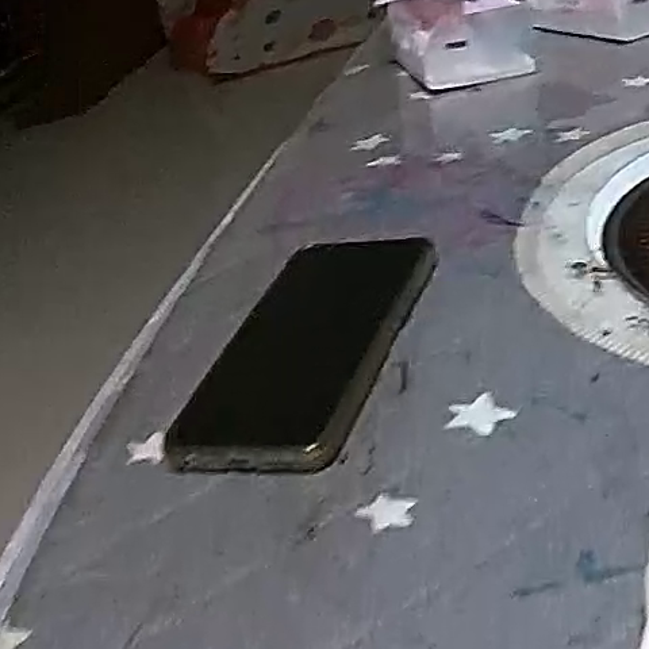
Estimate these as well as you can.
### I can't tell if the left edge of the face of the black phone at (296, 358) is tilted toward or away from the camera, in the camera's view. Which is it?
away

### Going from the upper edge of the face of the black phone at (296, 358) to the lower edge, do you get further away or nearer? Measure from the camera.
nearer

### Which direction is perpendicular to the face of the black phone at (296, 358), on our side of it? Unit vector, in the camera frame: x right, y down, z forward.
x=-0.25, y=-0.84, z=-0.48

